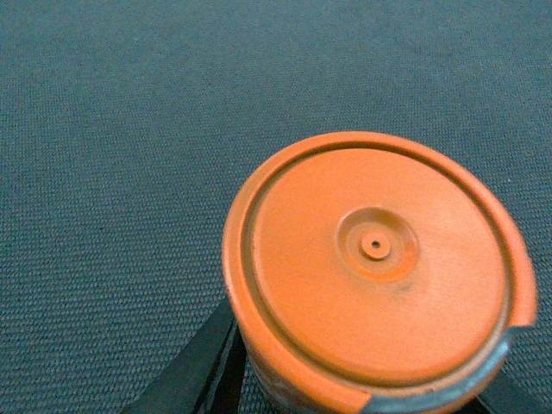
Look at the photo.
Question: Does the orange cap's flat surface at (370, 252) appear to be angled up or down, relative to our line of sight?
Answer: Up.

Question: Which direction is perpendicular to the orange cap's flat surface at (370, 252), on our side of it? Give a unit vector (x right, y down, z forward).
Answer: x=0.00, y=-0.40, z=-0.92

